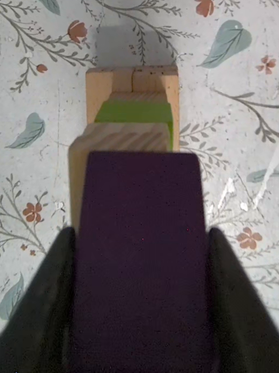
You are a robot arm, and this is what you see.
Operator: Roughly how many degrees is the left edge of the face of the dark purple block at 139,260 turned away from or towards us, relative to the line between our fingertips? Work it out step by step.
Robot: Normal (right, down, forward): [0.03, -0.33, -0.94]
Line between the fingertips: [1.00, 0.00, 0.00]
Result: towards by 2 degrees
